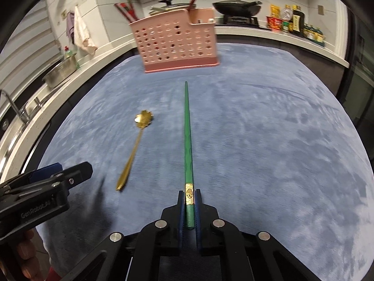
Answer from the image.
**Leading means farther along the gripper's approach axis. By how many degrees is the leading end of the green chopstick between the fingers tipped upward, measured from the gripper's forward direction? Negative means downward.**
39

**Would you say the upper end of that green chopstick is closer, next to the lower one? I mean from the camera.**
no

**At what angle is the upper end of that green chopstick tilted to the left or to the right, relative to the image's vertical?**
to the left by 2 degrees

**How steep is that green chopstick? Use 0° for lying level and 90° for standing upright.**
2 degrees

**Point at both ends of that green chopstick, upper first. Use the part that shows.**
(186, 81) and (190, 229)

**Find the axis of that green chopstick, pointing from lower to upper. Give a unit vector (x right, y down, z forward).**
(-0.02, -0.73, 0.68)

